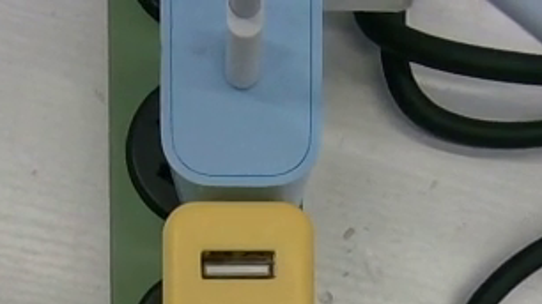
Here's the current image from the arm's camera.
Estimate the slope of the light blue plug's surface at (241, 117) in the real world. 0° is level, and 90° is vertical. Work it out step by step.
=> Normal (right, down, forward): x=0.01, y=-0.37, z=-0.93
Up: x=0.06, y=-0.32, z=-0.95
Result: 4 deg.
